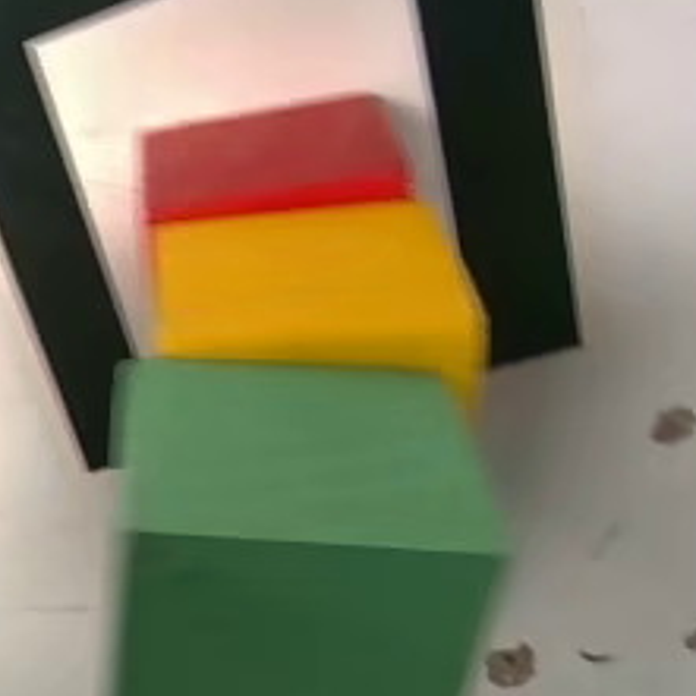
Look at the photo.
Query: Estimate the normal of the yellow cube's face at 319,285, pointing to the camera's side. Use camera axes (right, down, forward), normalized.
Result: x=0.00, y=-0.87, z=-0.49
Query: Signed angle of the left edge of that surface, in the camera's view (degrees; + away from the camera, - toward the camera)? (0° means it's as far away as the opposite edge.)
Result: 3
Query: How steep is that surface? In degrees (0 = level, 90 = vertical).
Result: 88°
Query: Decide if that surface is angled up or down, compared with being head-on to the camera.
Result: up
